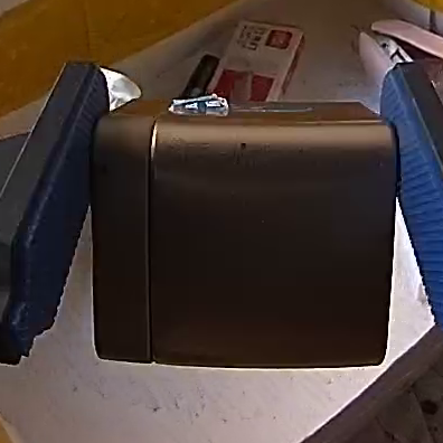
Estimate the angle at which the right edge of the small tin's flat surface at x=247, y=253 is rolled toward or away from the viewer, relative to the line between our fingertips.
0°
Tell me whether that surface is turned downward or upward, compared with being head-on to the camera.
down
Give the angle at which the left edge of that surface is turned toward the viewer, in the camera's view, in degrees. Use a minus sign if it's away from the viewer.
0
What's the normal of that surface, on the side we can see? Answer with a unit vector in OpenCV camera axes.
[-0.03, 0.15, -0.99]
